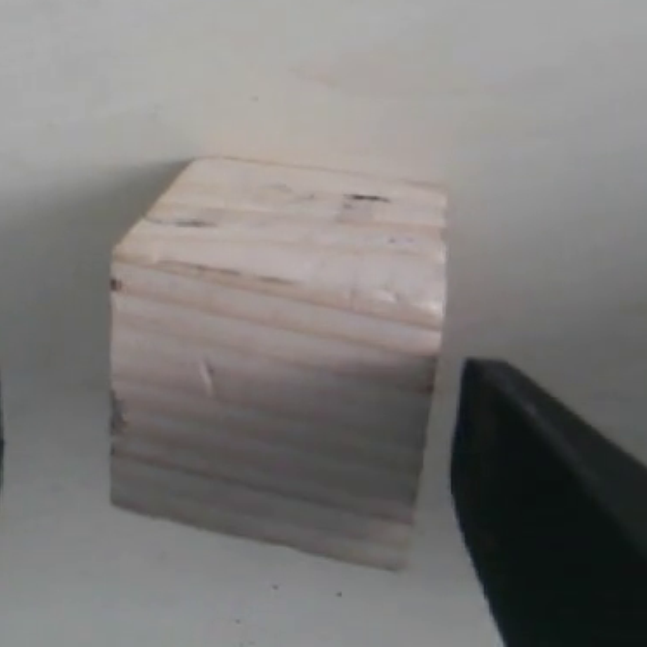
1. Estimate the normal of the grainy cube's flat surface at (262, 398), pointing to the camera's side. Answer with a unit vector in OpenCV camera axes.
[-0.13, 0.45, -0.88]
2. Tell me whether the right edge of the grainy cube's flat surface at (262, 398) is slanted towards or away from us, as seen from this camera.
towards us
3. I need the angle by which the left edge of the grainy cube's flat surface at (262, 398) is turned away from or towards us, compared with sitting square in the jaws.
away from us by 13°
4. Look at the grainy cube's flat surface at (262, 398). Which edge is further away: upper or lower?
the lower edge
